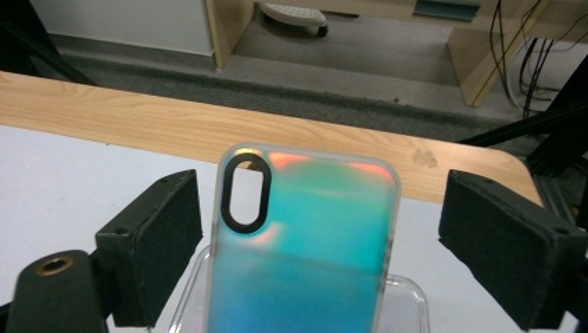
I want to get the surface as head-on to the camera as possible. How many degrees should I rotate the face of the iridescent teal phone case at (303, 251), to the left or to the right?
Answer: Turn it 2 degrees to the right
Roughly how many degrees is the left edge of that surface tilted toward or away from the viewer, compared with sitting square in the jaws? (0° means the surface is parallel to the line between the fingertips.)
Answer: 4 degrees away from the viewer
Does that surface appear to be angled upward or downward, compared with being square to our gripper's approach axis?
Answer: Upward
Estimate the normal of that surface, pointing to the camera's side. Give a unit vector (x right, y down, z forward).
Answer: [-0.06, 0.05, -1.00]
